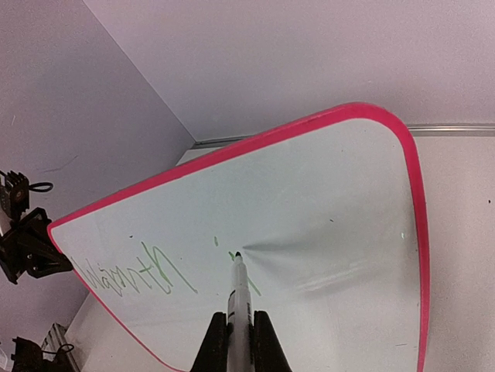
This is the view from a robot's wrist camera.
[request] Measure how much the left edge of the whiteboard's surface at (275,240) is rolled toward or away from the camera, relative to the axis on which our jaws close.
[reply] 19 degrees away
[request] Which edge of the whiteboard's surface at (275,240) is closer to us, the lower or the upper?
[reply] Upper
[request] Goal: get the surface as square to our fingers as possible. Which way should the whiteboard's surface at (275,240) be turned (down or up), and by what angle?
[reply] Turn it 3 degrees up
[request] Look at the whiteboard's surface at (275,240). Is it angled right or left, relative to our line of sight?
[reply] Left
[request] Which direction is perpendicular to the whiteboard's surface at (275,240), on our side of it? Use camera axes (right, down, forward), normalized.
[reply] [-0.30, 0.46, -0.84]
